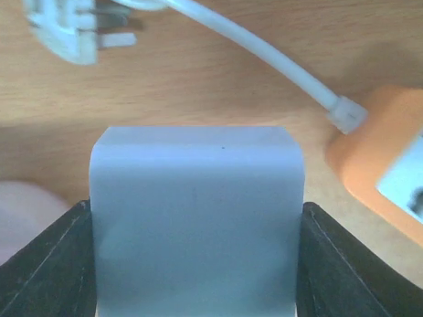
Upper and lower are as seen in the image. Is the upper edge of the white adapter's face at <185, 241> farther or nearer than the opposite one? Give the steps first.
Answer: Normal (right, down, forward): x=0.05, y=0.30, z=-0.95
Result: nearer
